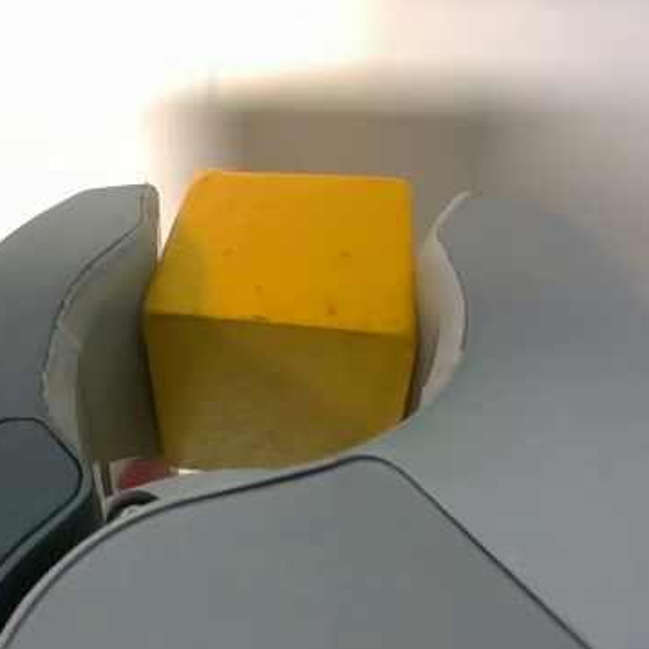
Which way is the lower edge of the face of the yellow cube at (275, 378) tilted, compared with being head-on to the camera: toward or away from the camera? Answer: Away from the camera
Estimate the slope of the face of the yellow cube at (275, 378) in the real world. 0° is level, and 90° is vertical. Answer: 3 degrees
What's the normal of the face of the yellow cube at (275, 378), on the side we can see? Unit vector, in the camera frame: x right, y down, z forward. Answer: x=-0.06, y=0.65, z=-0.76
